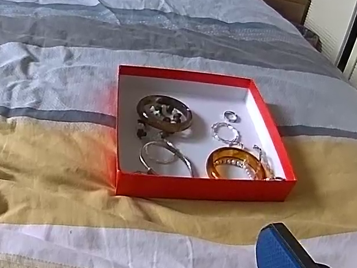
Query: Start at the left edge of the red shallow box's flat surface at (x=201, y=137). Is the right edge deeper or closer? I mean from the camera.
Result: deeper
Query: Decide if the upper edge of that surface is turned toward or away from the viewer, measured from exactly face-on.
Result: away
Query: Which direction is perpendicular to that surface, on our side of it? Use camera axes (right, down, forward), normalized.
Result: (0.21, -0.74, -0.64)
